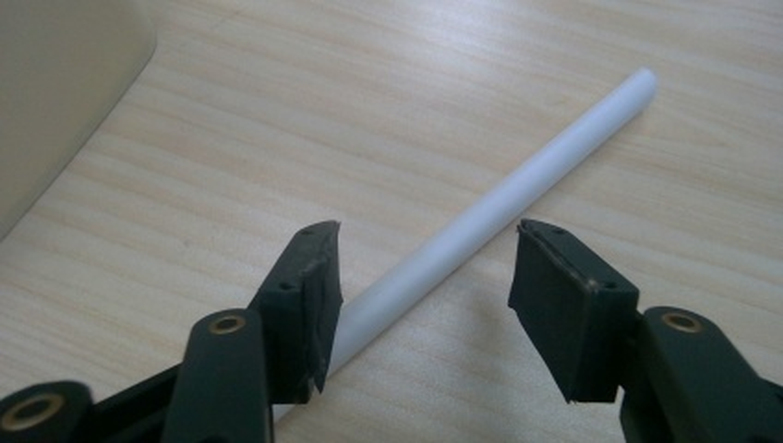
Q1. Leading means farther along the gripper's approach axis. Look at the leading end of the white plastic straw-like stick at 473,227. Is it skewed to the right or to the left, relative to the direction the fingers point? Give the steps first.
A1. Ends: right 654,76; left 317,355
Axis, left to right (right, down, forward): [0.77, -0.59, 0.26]
Fingers: [-0.01, -0.29, 0.96]
Result: To the right

